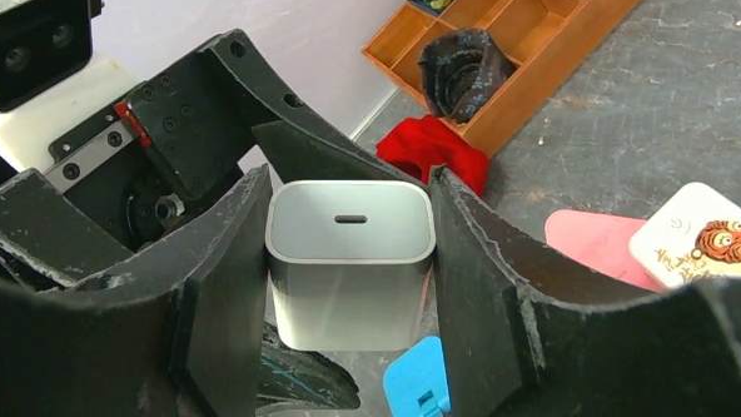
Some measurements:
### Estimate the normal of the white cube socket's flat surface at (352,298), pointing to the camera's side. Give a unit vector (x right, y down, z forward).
[0.04, 0.72, -0.69]

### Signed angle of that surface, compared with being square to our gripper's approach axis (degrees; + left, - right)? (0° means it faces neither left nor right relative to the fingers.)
-2

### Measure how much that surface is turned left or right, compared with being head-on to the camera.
2 degrees right

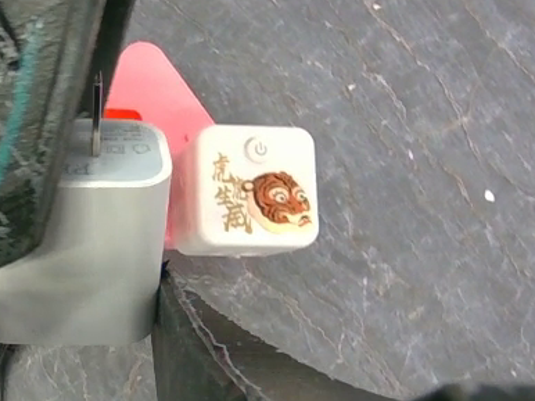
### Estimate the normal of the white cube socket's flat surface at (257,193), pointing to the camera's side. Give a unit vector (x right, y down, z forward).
[0.38, -0.21, -0.90]

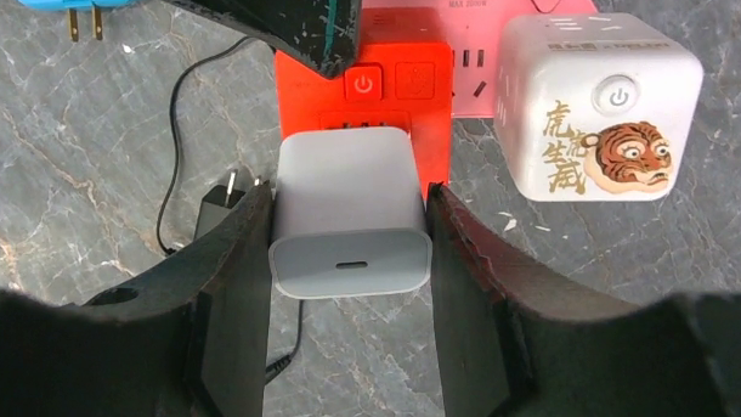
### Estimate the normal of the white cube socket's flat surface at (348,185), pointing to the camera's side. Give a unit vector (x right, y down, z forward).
[-0.03, -0.72, -0.69]

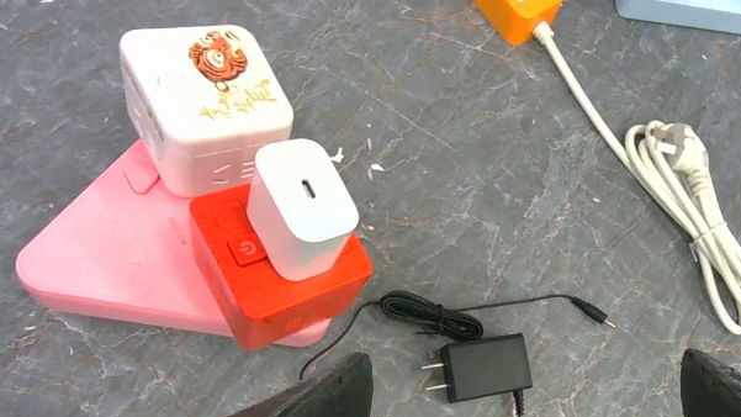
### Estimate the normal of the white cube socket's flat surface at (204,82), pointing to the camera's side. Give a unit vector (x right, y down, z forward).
[0.25, -0.43, -0.87]

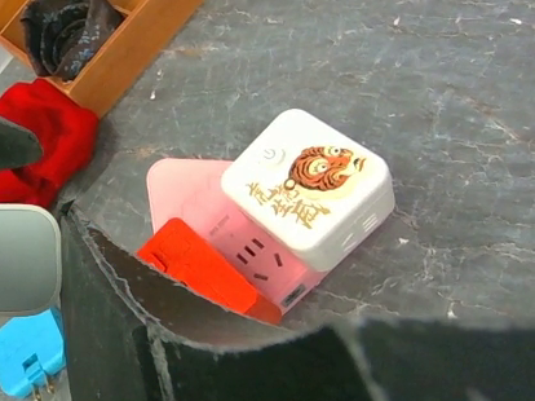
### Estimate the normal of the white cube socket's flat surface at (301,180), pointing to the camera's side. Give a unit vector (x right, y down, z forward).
[-0.20, -0.31, -0.93]

